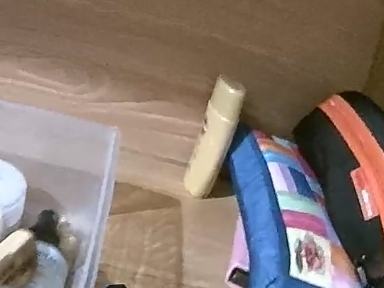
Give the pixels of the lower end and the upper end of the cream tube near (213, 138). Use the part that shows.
(193, 195) and (231, 79)
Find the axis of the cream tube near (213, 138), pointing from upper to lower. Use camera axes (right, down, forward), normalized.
[-0.30, 0.85, 0.43]
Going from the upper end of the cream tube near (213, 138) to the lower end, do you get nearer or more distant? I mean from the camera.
more distant
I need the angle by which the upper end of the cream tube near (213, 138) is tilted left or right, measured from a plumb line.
1 degree left
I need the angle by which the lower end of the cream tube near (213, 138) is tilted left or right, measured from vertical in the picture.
18 degrees left
